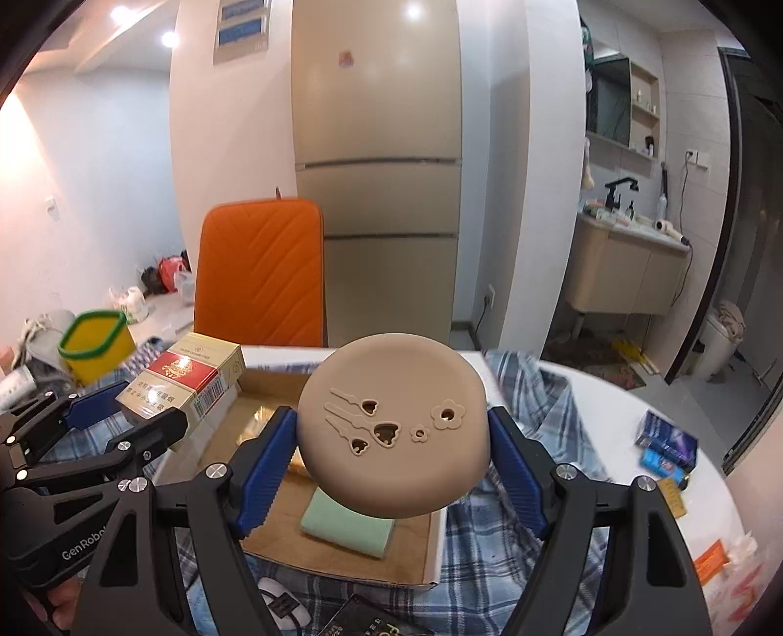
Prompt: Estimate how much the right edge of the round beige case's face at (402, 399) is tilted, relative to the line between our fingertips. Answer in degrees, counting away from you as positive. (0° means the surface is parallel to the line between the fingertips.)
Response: -6

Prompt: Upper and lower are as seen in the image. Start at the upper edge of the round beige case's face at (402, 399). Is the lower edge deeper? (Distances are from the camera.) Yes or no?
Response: no

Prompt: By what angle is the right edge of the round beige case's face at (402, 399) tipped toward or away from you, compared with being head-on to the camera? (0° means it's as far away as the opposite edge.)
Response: toward me by 4 degrees

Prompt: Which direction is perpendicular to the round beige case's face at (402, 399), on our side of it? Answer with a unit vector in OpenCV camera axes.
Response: [-0.10, -0.65, -0.76]

